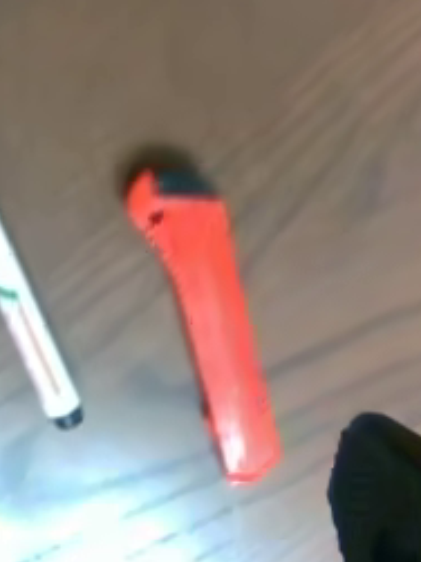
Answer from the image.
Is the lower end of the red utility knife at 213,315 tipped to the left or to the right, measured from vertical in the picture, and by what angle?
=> to the right by 16 degrees
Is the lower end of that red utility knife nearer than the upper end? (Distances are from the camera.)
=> no
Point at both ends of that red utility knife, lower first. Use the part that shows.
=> 262,480 and 168,163
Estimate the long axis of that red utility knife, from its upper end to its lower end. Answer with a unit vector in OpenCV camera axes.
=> (0.25, 0.92, 0.31)
